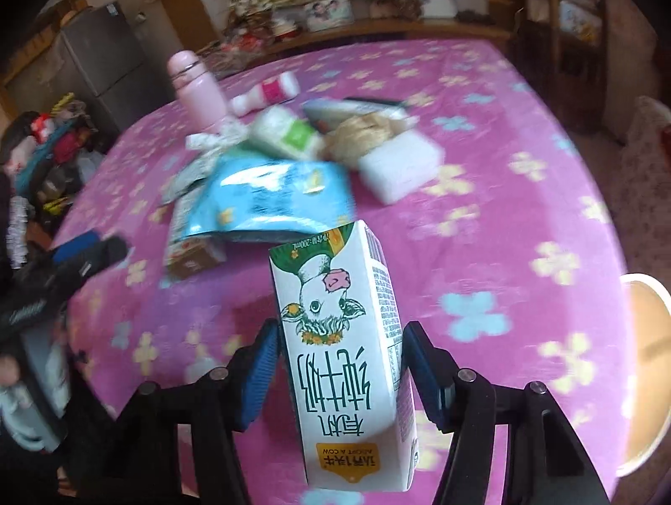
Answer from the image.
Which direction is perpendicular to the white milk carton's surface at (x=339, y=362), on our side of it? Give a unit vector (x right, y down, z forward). [-0.30, -0.31, -0.90]
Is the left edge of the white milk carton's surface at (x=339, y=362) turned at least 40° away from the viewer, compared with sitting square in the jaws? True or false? false
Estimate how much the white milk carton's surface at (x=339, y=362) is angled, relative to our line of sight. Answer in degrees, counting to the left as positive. 17
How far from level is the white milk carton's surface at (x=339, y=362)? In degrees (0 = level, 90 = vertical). 14°
